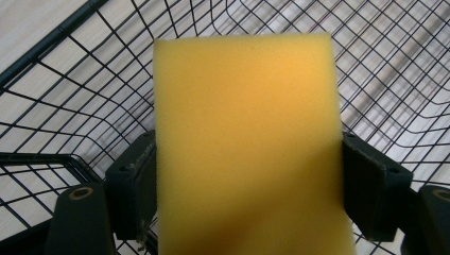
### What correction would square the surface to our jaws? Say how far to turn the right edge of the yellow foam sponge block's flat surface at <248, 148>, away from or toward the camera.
Turn it 2° toward the camera.

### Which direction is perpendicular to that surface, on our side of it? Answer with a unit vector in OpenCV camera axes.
(0.04, -0.04, -1.00)

